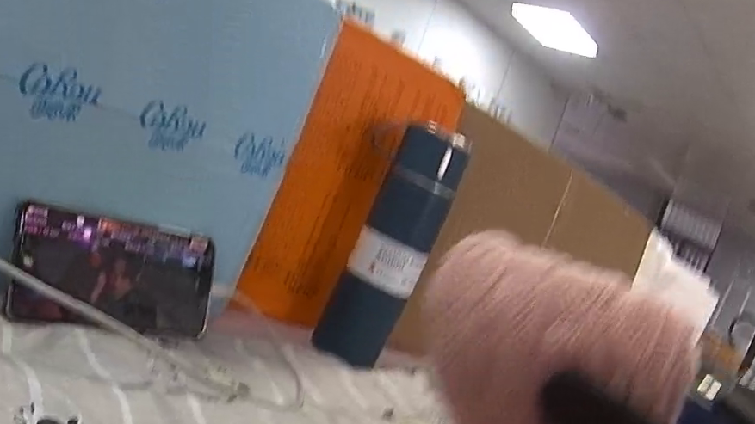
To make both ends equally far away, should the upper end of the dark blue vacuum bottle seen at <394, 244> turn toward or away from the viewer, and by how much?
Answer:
turn it 5 deg away from the viewer
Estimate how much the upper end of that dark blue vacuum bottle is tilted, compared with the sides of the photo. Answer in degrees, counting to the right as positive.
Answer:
24
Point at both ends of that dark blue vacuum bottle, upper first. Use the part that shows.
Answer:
<444, 127> and <339, 359>
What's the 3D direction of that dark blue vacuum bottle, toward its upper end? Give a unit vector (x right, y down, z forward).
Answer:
x=0.41, y=-0.91, z=-0.05
